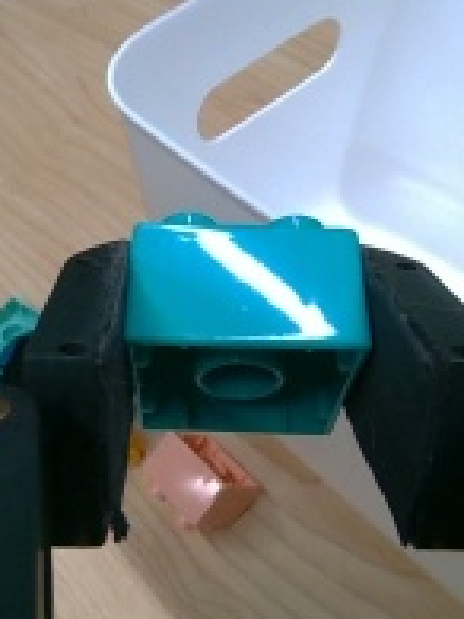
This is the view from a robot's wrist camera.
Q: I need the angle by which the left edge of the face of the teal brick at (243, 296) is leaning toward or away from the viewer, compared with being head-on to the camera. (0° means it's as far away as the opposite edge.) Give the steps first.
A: Normal (right, down, forward): (-0.02, -0.47, -0.89)
Result: 0°
